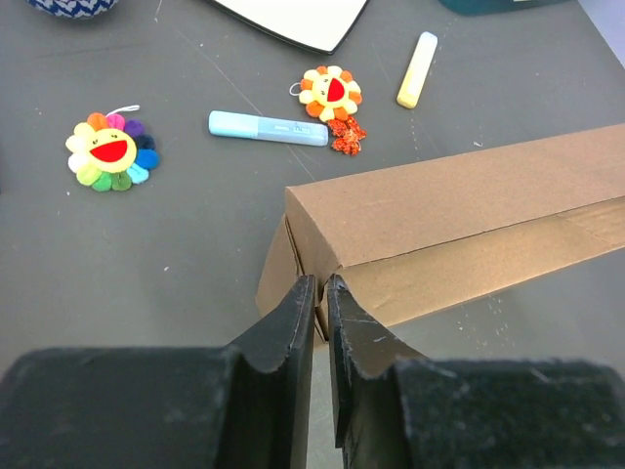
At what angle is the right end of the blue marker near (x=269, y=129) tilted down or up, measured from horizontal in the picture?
7° down
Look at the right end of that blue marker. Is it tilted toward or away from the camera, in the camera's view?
away from the camera
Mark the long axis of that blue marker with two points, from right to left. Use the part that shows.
(x=328, y=136) and (x=208, y=122)
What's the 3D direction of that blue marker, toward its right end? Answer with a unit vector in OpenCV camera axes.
(0.96, 0.04, 0.27)
